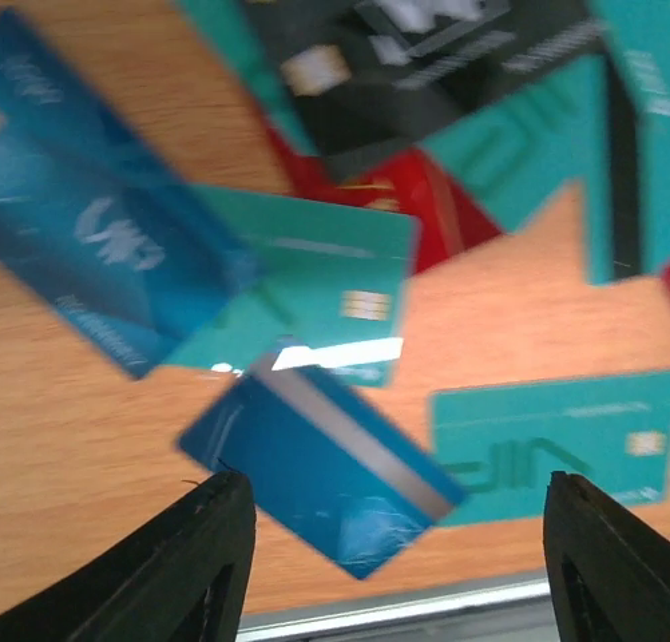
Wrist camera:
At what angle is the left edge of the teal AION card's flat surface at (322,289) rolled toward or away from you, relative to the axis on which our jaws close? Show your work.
Normal (right, down, forward): (-0.02, 0.35, -0.94)
Line between the fingertips: (0.99, 0.01, -0.13)
Result: 6 degrees toward

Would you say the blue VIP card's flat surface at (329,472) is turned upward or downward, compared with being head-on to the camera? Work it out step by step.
Normal (right, down, forward): (-0.02, 0.34, -0.94)
Result: down

